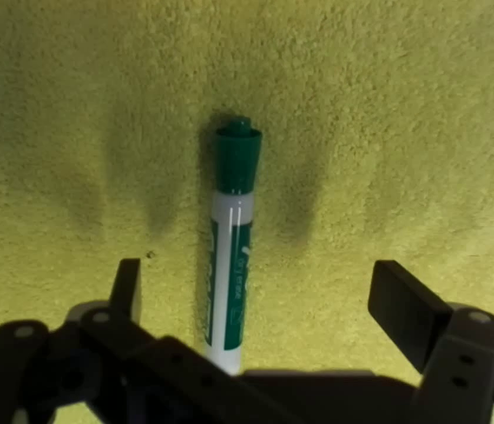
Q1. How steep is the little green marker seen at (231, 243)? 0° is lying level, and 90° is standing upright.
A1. 3 deg

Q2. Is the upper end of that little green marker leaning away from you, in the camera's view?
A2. no

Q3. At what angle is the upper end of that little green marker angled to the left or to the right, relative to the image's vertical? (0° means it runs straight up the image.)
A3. 5 deg to the right

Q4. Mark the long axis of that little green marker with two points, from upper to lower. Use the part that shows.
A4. (241, 117) and (220, 373)

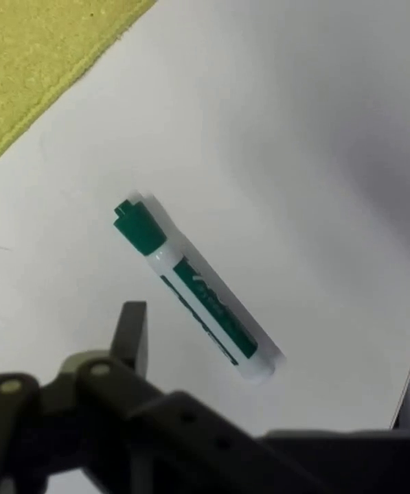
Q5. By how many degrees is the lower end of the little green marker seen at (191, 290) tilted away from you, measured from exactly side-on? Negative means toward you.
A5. 15

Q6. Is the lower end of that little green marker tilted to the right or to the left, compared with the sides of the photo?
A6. to the right

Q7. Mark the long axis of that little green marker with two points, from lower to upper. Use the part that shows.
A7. (265, 379) and (119, 204)

